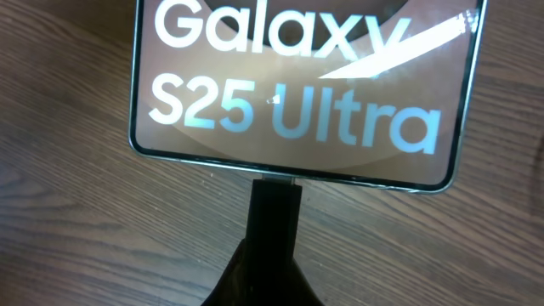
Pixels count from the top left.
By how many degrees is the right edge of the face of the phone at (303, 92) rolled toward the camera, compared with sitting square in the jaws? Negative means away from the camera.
6
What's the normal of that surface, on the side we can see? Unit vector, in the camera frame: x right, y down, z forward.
[-0.11, 0.09, -0.99]
